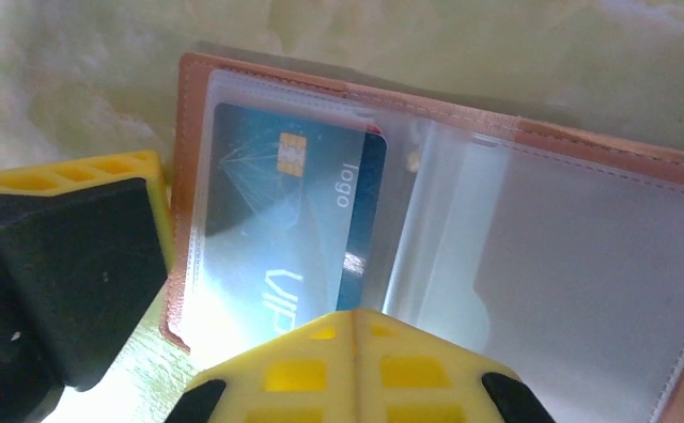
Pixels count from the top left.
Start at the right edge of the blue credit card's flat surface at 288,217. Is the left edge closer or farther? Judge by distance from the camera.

Farther.

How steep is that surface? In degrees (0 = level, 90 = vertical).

1 degree.

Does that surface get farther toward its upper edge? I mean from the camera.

No.

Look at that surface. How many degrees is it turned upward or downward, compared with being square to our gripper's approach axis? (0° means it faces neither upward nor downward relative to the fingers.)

Up by 17 degrees.

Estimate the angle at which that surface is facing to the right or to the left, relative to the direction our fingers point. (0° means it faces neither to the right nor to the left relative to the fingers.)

Left by 27 degrees.

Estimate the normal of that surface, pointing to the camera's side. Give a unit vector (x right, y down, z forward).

[-0.45, 0.23, -0.86]

